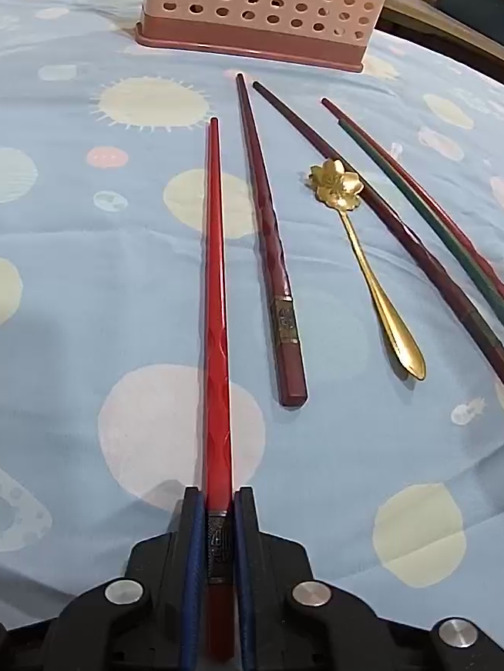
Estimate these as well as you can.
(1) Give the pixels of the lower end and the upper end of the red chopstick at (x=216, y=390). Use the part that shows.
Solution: (x=220, y=662) and (x=212, y=118)
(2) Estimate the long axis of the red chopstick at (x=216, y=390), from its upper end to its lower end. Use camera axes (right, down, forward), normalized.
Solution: x=0.06, y=0.80, z=-0.60
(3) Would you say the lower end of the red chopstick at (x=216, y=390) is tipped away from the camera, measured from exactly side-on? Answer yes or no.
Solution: no
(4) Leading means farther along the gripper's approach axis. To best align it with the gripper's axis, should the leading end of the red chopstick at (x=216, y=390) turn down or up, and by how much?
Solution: turn it down by 43°
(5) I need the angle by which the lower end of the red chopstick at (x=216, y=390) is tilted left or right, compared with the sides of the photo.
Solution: right by 1°
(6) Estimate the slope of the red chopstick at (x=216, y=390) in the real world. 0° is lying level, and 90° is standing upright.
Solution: 2°
